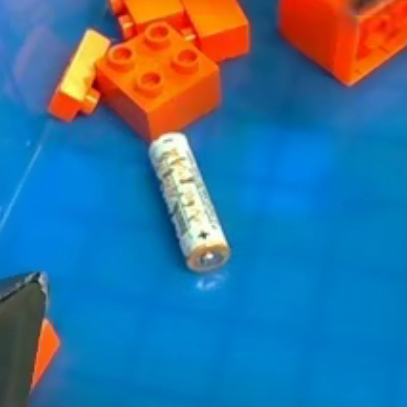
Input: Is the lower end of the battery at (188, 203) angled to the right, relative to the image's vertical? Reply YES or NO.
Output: YES
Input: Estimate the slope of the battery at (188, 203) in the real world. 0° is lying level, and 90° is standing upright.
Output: 1°.
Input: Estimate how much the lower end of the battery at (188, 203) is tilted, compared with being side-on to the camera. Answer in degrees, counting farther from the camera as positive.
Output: -35
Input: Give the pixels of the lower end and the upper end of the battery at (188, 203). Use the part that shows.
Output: (213, 271) and (162, 135)
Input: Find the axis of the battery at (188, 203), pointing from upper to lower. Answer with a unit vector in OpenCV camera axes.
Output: [0.30, 0.77, -0.56]
